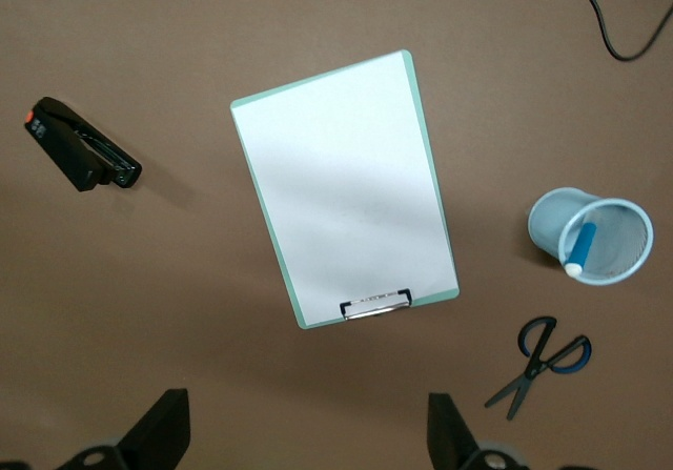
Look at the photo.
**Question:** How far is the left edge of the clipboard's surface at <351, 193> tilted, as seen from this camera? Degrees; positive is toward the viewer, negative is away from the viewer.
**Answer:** -3

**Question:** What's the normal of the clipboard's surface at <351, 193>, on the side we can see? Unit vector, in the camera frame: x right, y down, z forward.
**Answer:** x=-0.10, y=0.22, z=-0.97

